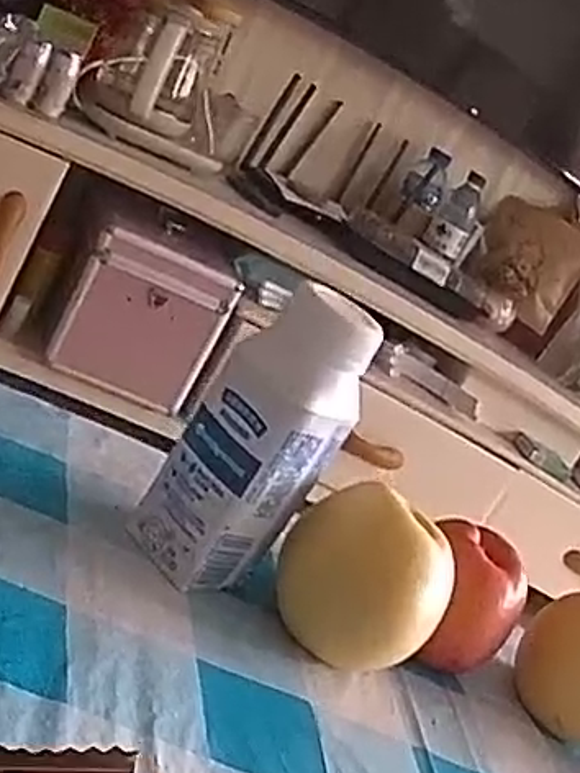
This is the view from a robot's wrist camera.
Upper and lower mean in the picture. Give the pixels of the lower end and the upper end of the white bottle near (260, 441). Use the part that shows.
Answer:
(169, 581) and (347, 299)
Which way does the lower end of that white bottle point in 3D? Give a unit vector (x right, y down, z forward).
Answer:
[-0.53, 0.82, 0.21]
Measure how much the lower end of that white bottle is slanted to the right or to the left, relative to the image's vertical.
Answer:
left by 32°
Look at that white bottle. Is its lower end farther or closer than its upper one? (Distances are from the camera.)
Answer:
farther
